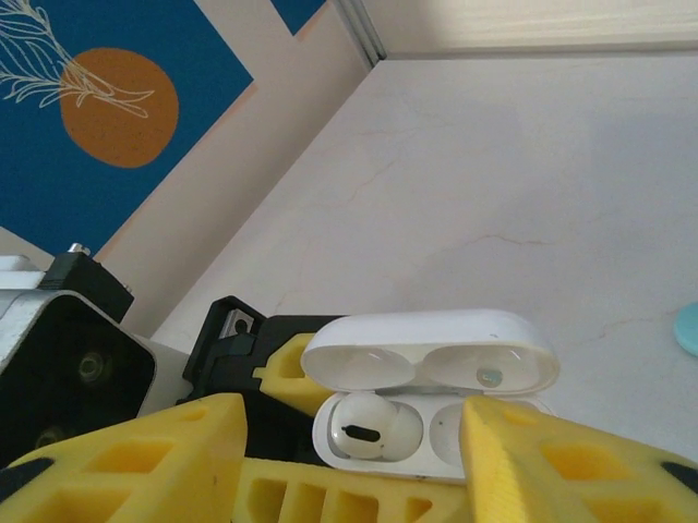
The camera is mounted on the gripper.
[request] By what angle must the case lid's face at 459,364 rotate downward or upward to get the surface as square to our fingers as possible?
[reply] turn it 12 degrees up
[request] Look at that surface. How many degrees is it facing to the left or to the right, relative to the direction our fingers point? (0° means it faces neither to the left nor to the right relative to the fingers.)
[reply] 14 degrees left
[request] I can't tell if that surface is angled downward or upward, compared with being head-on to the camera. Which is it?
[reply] down
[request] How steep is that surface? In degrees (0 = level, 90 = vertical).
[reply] 72 degrees
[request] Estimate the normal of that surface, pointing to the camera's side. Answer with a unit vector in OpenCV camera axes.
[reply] (-0.24, 0.61, -0.75)
